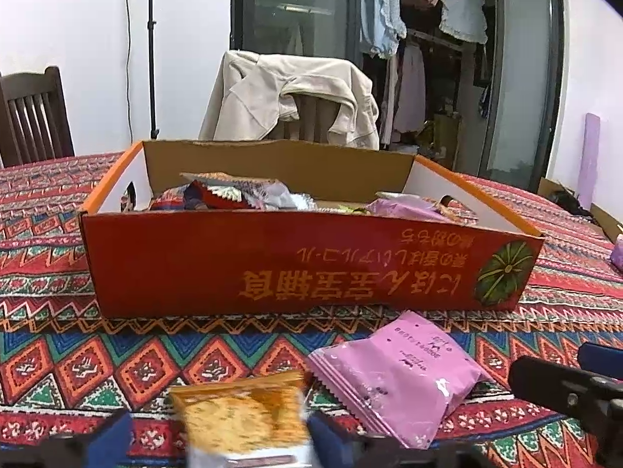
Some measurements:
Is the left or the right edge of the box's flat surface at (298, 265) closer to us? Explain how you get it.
Normal (right, down, forward): x=0.25, y=0.47, z=-0.85
Result: Left.
